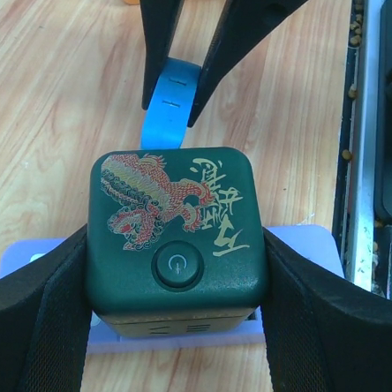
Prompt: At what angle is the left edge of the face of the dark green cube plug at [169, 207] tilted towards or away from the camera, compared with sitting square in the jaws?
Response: Towards by 2°.

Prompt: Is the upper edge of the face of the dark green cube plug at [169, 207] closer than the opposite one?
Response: No.

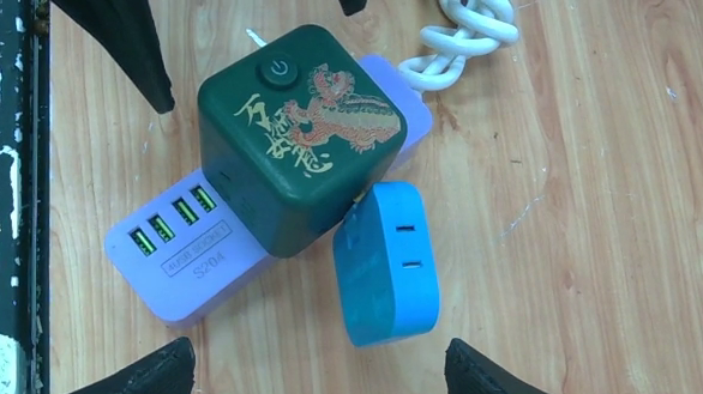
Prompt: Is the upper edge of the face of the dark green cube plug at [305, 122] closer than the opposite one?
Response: No.

